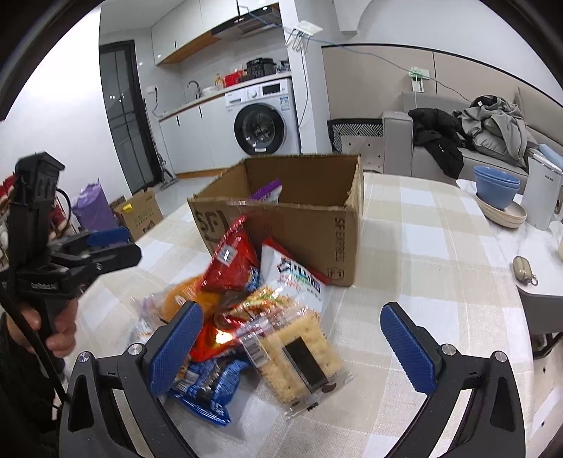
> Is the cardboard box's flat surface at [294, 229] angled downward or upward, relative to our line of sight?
Down.
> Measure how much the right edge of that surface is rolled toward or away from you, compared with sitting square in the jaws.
Toward by 19 degrees.
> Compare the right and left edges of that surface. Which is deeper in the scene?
Left.
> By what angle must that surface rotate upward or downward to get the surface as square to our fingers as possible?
Turn it up by 25 degrees.
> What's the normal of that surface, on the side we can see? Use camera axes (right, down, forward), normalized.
(-0.36, 0.55, -0.76)
